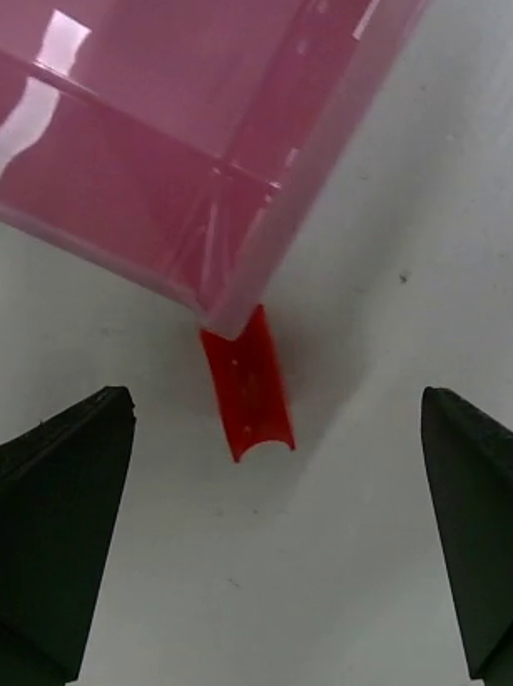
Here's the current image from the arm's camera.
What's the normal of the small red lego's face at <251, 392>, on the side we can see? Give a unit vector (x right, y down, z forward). x=0.03, y=0.45, z=-0.89
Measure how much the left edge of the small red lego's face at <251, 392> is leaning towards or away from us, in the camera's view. towards by 2 deg
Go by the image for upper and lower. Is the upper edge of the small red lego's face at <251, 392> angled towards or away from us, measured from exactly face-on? towards
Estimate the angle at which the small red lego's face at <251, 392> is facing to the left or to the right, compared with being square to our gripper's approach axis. right by 5 deg
